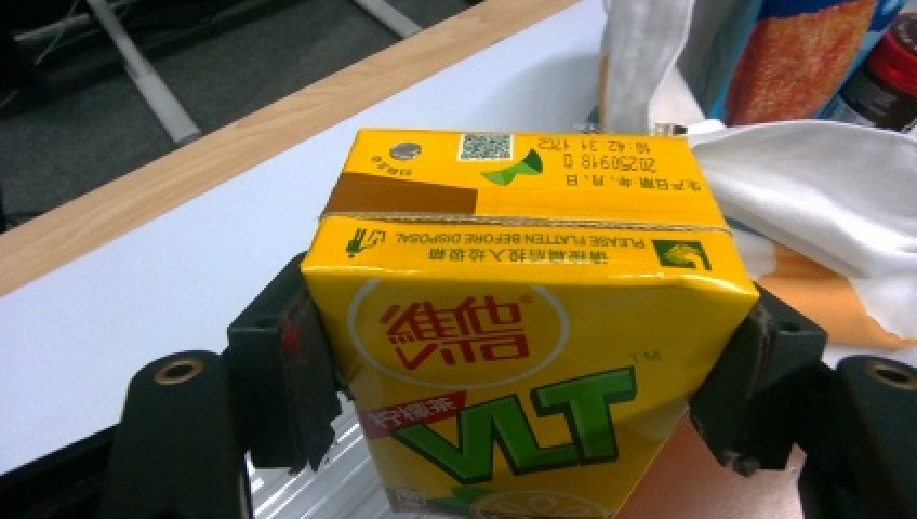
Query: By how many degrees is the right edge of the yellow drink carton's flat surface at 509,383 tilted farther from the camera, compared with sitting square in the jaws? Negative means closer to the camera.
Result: -4
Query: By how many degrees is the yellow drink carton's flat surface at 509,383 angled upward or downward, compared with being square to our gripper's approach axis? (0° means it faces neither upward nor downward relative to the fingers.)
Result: 21 degrees downward.
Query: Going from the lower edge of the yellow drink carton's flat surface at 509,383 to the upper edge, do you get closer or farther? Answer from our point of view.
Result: Closer.
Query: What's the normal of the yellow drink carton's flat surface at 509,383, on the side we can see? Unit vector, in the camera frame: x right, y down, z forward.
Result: (-0.07, 0.61, -0.79)
